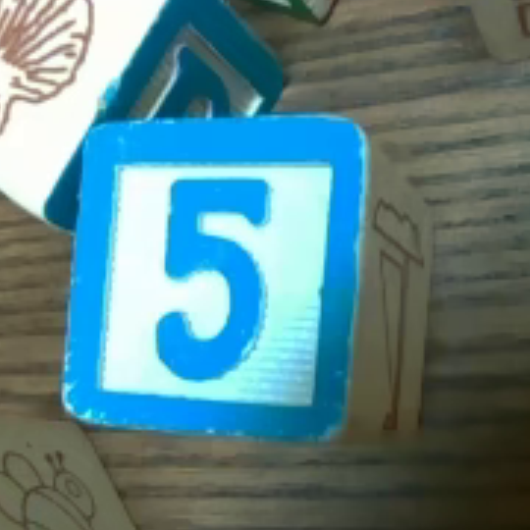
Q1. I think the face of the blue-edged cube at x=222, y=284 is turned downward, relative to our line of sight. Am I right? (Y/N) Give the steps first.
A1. Normal (right, down, forward): [-0.33, -0.18, -0.93]
Result: N

